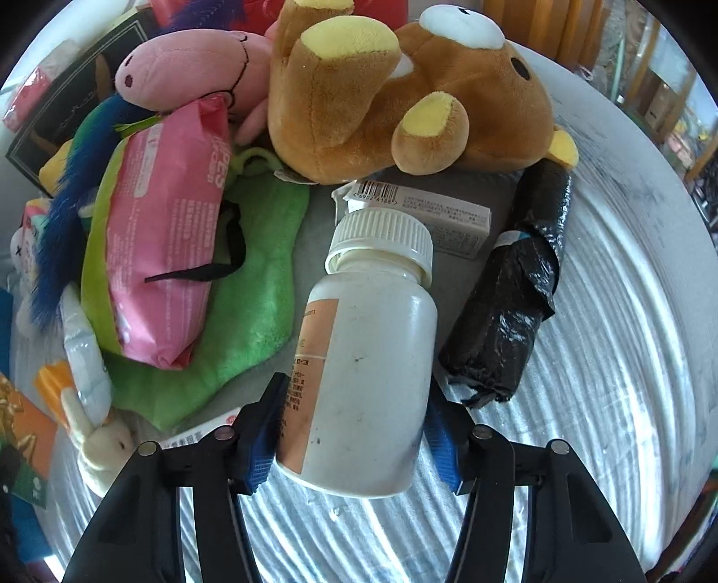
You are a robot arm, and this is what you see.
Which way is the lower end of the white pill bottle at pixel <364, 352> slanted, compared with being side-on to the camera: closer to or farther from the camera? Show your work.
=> Ends: lower <341, 495>; upper <384, 208>
Axis, upper to lower (right, down, forward): x=-0.15, y=0.91, z=-0.38
Result: closer
